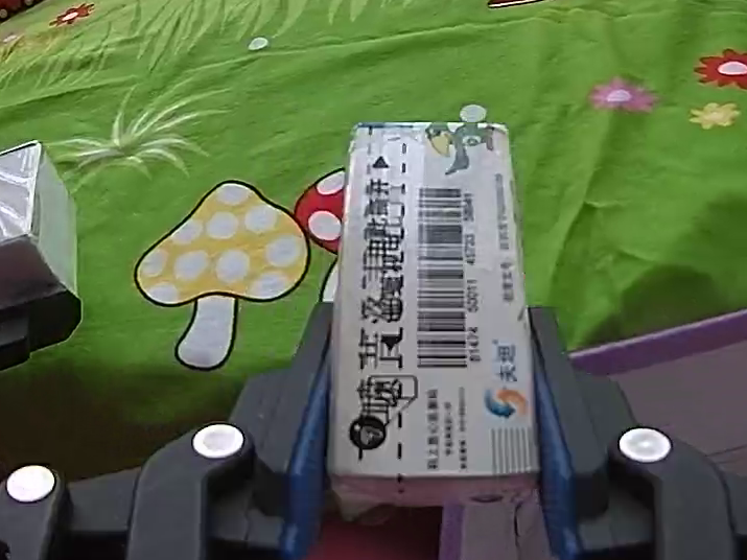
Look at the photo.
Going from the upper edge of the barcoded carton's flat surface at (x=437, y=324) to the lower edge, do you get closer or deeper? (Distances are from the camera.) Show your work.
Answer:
Normal (right, down, forward): [-0.07, -0.47, -0.88]
Result: Closer
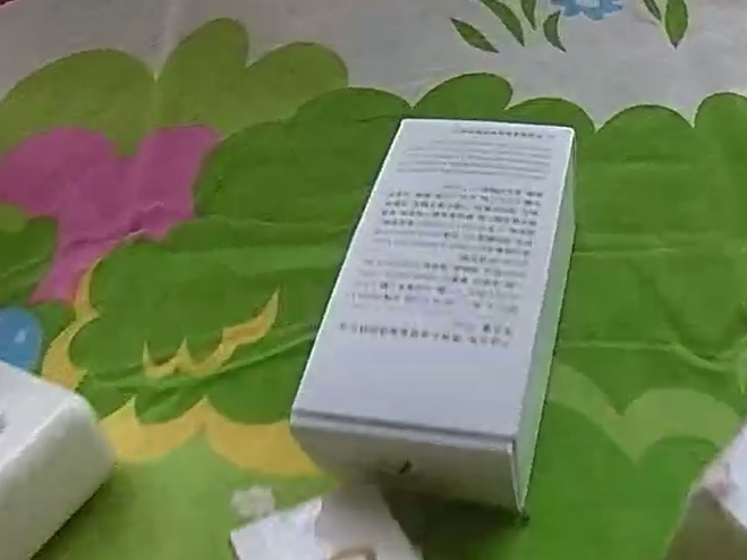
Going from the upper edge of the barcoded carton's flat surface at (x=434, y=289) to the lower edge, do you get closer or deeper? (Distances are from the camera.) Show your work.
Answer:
Normal (right, down, forward): [-0.23, -0.60, -0.77]
Result: Closer
